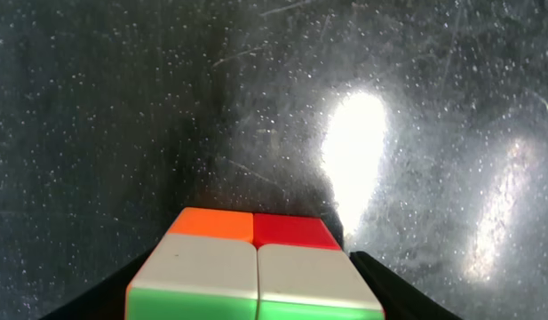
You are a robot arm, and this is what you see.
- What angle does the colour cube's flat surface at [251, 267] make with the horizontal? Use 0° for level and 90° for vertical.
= 84°
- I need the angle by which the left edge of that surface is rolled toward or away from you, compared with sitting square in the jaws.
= 5° toward me
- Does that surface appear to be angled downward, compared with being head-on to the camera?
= no
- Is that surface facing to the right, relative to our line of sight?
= yes
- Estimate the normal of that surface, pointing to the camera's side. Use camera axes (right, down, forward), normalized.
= (0.13, -0.97, -0.20)
